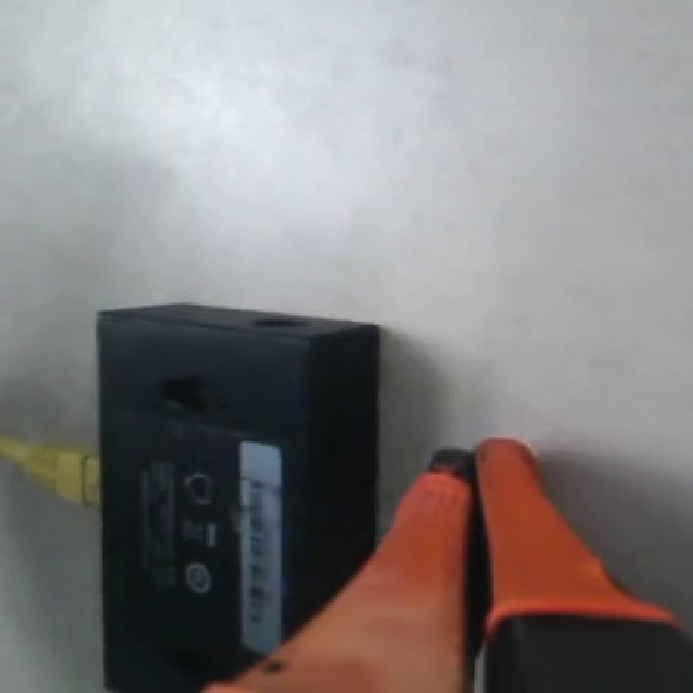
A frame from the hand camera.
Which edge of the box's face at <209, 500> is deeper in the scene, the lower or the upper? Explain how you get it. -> Normal (right, down, forward): (-0.55, 0.10, -0.83)
Result: the lower edge
